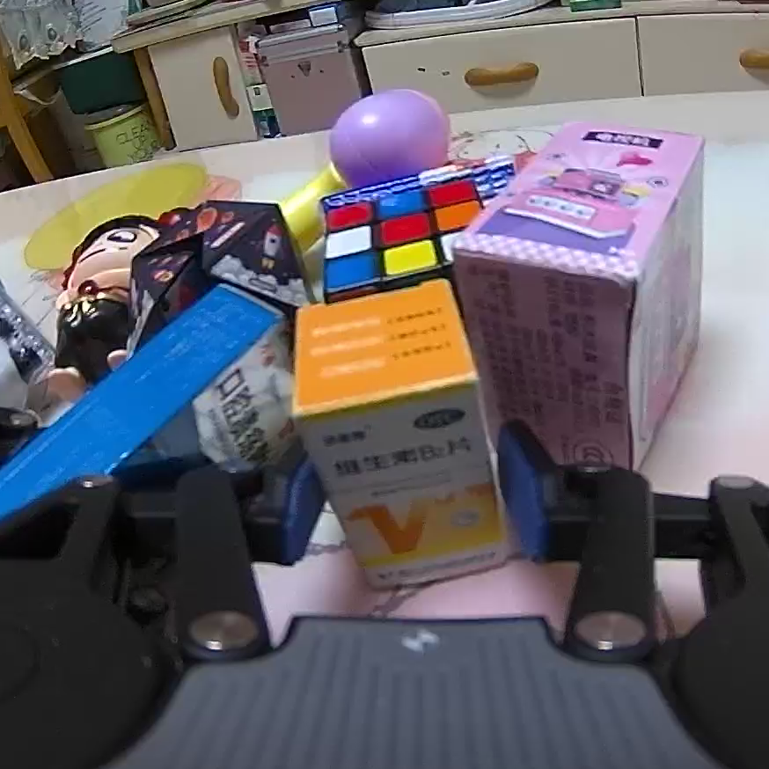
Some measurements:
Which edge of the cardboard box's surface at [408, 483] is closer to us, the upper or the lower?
Upper.
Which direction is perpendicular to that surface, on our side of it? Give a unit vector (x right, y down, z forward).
x=0.06, y=0.64, z=-0.77
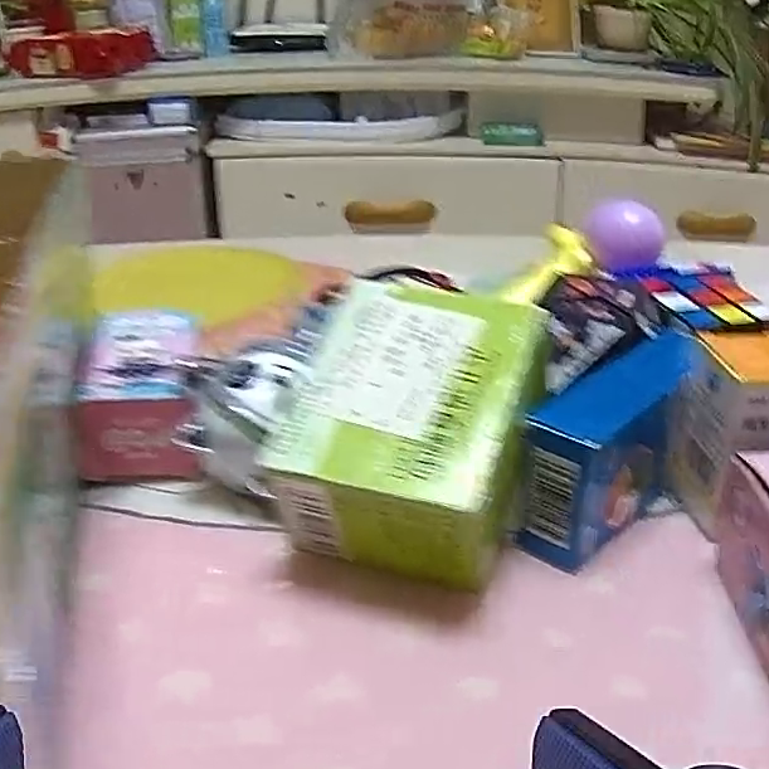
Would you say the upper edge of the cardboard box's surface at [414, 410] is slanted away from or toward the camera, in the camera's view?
Away.
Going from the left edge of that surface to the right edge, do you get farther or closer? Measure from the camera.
Closer.
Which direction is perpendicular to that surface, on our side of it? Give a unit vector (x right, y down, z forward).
x=-0.16, y=-0.57, z=-0.80
